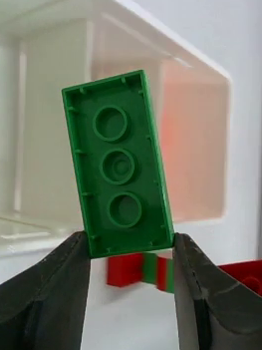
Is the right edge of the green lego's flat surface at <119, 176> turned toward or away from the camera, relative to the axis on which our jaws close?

toward the camera

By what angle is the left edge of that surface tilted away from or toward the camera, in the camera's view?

away from the camera by 17°

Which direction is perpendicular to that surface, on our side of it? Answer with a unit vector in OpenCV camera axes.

[-0.26, -0.02, -0.97]

